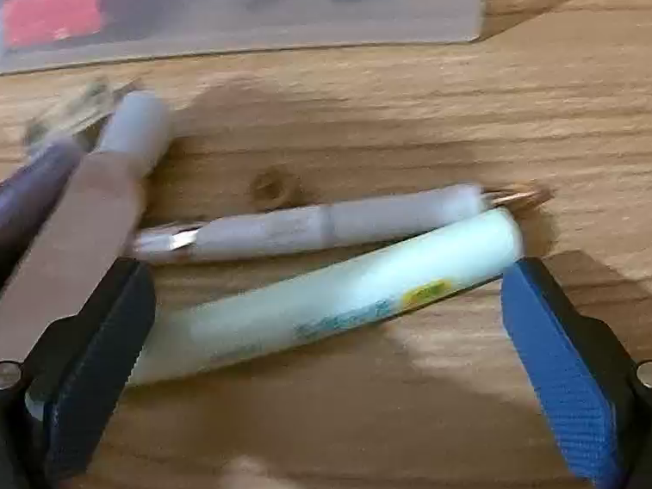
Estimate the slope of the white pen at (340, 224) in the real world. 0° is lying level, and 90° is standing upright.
1°
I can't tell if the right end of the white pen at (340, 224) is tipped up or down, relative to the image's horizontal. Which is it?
up
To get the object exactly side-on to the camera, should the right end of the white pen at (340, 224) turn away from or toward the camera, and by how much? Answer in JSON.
{"turn": "away", "degrees": 4}
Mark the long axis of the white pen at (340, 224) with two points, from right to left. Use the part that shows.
(548, 187) and (130, 251)
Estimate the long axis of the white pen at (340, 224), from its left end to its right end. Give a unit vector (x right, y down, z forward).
x=0.98, y=-0.15, z=-0.10
